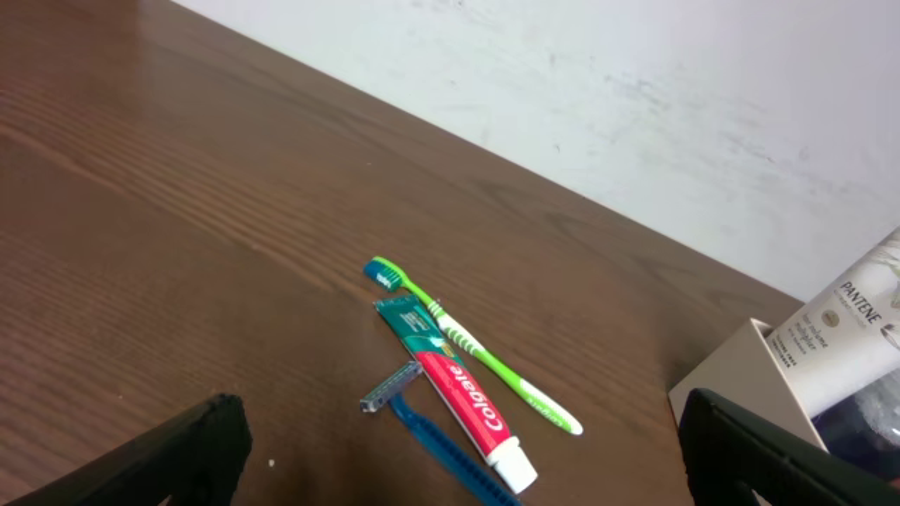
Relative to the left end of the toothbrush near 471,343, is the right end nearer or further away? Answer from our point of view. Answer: nearer
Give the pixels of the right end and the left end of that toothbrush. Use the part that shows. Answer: 579,436 and 373,258
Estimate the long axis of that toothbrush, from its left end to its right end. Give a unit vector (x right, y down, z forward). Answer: x=0.74, y=0.59, z=-0.32
